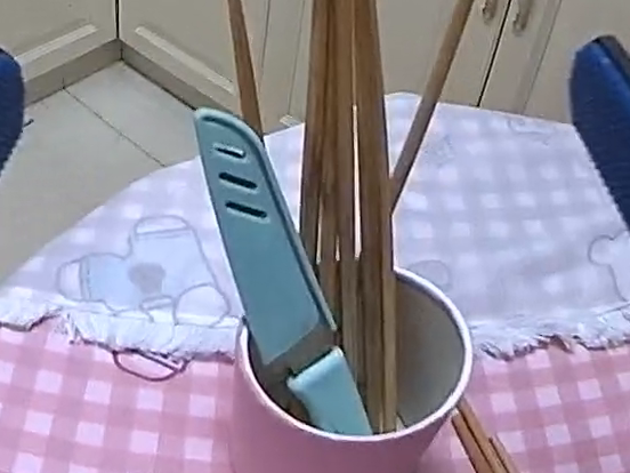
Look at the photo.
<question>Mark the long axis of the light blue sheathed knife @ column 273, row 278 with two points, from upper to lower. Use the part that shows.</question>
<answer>column 211, row 105 and column 342, row 444</answer>
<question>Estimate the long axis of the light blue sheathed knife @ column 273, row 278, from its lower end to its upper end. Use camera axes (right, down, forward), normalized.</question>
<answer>[-0.28, -0.84, -0.47]</answer>
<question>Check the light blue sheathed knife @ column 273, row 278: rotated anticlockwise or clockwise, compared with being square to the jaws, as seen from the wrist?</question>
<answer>Anticlockwise</answer>
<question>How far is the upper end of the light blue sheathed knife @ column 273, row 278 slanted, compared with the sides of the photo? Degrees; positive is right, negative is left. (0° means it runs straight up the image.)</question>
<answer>-21</answer>
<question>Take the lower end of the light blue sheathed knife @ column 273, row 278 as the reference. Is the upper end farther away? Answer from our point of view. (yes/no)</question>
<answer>No</answer>
